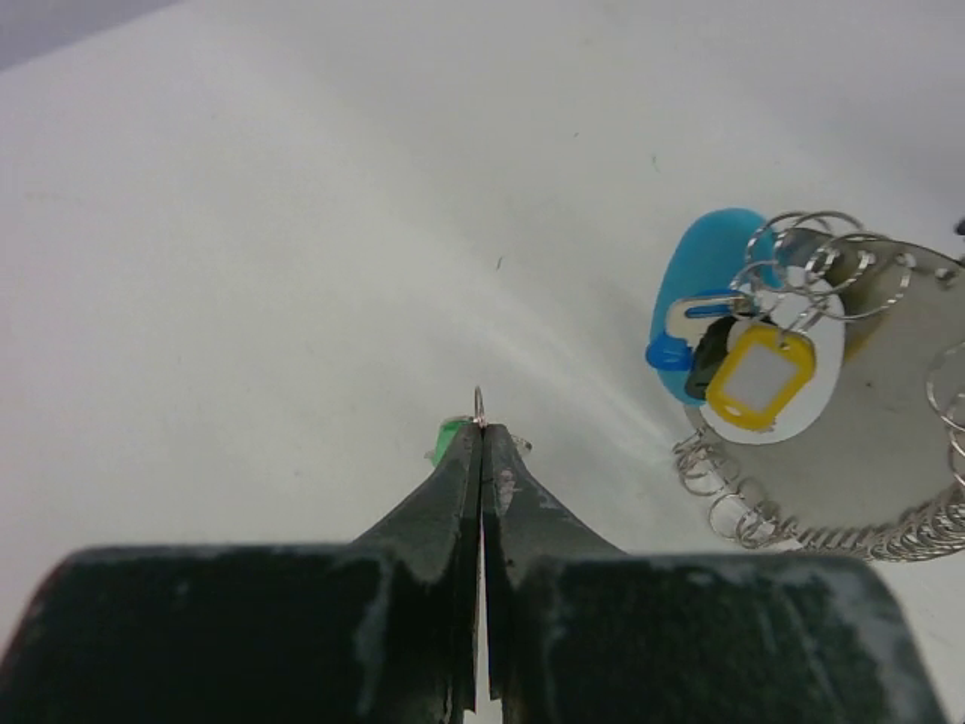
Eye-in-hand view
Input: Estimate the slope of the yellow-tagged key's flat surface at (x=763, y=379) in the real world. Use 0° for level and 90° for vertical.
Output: 76 degrees
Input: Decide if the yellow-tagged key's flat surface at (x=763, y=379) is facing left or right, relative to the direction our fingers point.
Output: Left
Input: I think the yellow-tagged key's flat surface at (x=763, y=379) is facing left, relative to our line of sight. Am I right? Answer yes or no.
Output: Yes
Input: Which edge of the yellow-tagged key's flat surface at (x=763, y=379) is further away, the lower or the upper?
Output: The lower edge
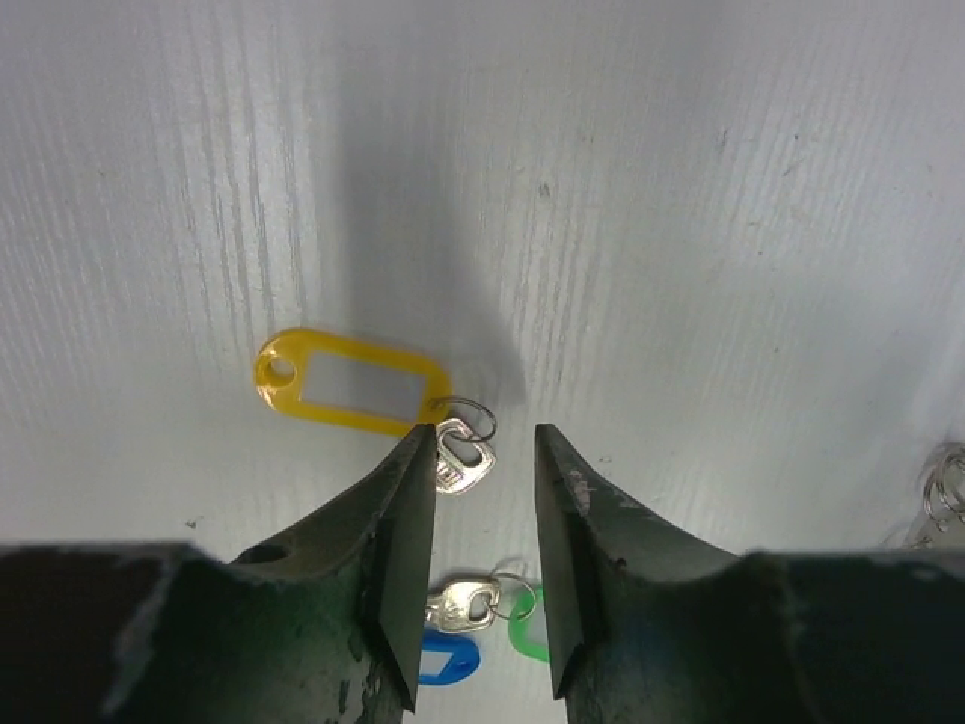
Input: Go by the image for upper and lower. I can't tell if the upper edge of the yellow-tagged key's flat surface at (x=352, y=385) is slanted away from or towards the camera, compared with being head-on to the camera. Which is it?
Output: Towards the camera
